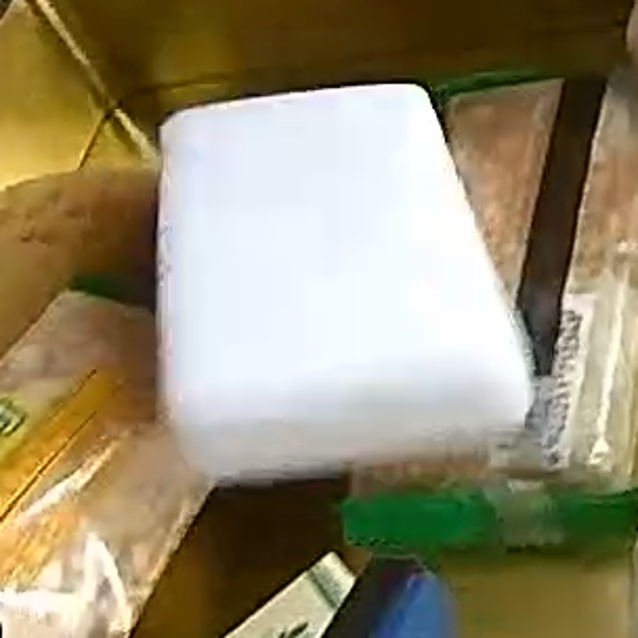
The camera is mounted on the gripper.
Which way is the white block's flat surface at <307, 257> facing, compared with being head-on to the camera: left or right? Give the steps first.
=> Normal (right, down, forward): x=-0.19, y=-0.67, z=-0.72
Result: left
